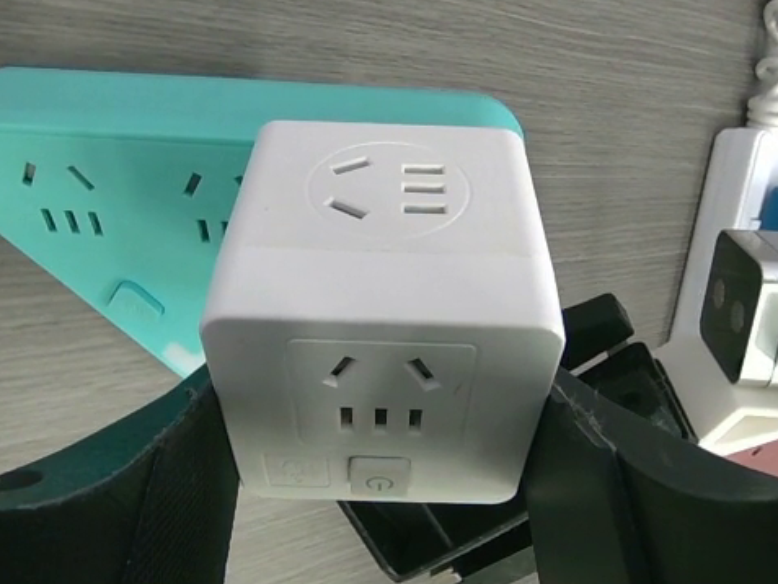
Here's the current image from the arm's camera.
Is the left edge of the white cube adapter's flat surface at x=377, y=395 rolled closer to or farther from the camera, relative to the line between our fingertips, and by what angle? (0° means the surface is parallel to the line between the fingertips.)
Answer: farther from the camera by 1 degree
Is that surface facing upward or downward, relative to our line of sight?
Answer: downward
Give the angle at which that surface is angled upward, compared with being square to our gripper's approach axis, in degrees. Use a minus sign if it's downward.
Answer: 9
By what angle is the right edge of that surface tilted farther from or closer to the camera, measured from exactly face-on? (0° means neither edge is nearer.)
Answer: closer to the camera by 2 degrees
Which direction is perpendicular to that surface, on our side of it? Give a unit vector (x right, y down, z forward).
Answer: (-0.01, 0.67, -0.74)
